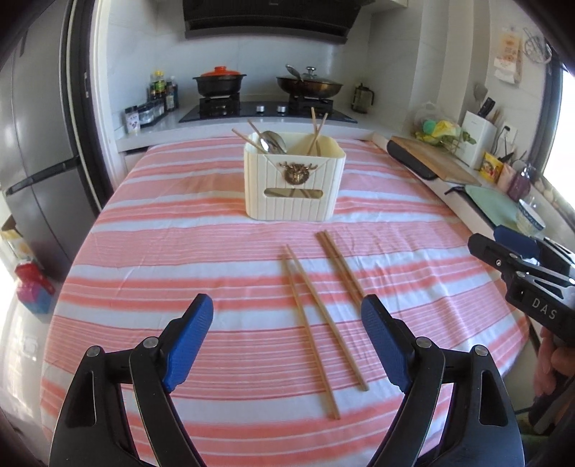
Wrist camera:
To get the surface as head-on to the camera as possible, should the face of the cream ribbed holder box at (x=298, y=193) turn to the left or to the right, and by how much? turn it to the left by 6°
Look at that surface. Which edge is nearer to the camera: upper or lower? the upper edge
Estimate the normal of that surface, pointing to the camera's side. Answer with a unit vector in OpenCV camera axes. x=0.05, y=0.67, z=-0.74
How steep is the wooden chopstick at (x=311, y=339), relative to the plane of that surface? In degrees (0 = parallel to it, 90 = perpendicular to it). 78°
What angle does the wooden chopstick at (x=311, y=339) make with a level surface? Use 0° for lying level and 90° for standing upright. 0°
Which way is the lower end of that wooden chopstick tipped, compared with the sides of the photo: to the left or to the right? to the right
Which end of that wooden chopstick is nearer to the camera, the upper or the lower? the lower end
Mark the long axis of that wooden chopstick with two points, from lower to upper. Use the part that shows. (x=339, y=419) and (x=283, y=256)
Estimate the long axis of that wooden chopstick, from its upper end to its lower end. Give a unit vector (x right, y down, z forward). x=0.25, y=0.66, z=-0.71
